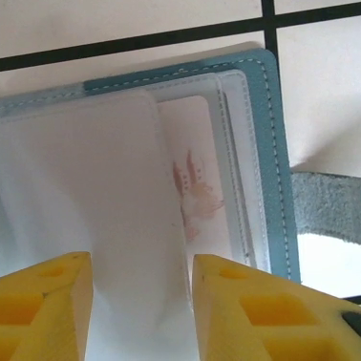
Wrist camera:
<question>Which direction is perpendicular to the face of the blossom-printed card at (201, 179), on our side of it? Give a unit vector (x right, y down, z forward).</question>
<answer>[0.16, 0.28, -0.95]</answer>
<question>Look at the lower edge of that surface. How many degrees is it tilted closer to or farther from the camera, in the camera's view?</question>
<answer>16° farther</answer>
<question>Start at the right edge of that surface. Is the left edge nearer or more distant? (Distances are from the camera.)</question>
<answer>Nearer</answer>
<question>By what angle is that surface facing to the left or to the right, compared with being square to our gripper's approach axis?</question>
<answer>3° right</answer>
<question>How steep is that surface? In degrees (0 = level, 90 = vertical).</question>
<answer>3°</answer>
